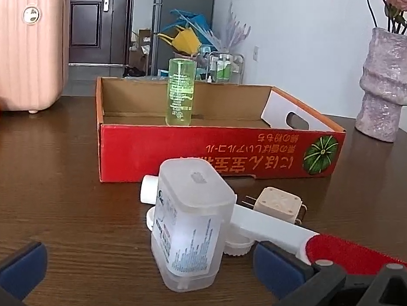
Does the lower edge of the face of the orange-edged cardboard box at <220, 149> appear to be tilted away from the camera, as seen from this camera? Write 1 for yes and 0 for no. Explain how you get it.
Normal (right, down, forward): x=0.28, y=0.48, z=-0.83
Result: 1

